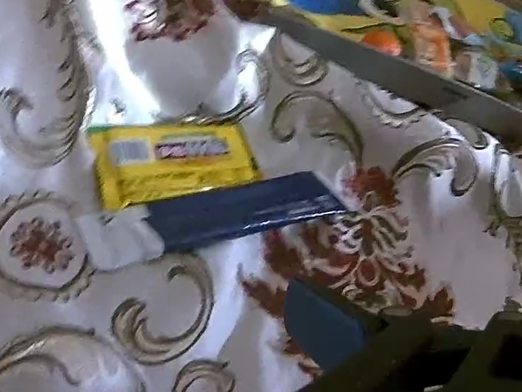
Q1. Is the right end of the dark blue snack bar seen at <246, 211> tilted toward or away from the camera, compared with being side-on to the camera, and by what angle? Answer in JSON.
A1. {"direction": "away", "degrees": 33}

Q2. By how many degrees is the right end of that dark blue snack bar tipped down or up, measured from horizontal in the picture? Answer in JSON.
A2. {"direction": "up", "degrees": 14}

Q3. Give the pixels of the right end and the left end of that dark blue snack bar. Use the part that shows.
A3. <342, 186> and <148, 233>

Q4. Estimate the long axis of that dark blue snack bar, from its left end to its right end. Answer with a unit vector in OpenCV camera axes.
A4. [0.81, -0.19, 0.55]

